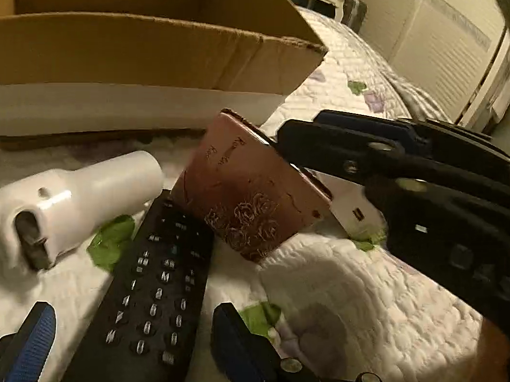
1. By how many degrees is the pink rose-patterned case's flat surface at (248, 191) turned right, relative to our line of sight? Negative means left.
-31
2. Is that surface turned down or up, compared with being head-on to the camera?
Down
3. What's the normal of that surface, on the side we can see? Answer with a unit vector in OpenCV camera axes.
[-0.45, 0.40, -0.80]
